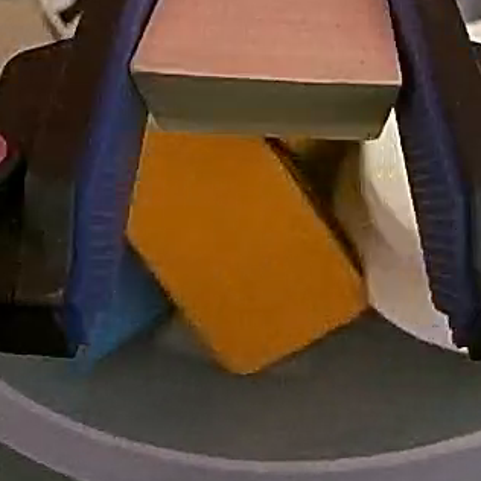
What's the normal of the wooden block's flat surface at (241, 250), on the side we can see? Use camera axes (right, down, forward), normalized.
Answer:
[0.03, 0.35, -0.94]
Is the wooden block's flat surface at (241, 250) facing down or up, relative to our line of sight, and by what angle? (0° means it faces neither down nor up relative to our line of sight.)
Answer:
Down by 21°
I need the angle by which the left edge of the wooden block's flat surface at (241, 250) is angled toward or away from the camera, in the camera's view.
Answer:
Toward by 2°
